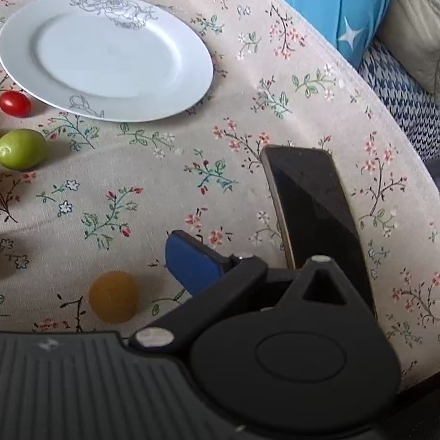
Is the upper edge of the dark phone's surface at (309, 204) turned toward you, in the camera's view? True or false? false
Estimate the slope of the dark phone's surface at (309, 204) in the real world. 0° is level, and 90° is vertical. 1 deg
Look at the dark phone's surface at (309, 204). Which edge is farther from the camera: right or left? right
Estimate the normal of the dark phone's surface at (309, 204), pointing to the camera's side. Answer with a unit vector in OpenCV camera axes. (0.38, -0.46, -0.80)
